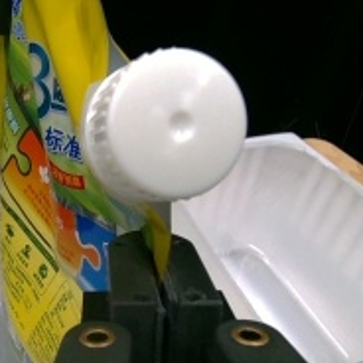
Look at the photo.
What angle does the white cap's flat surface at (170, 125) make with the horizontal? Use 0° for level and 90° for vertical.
55°
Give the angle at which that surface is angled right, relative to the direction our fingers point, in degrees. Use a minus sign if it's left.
4
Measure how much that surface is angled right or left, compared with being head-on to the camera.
right by 12°
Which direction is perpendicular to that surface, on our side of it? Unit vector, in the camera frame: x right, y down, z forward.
[0.24, 0.03, -0.97]
